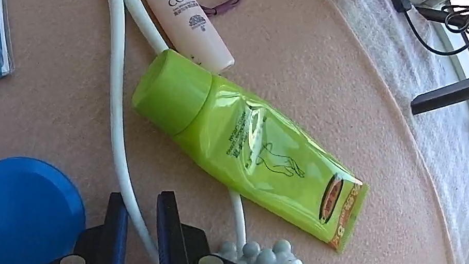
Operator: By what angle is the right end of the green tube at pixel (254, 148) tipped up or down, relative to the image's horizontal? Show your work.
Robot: Ends: right (358, 229); left (146, 71)
Result: 37° down
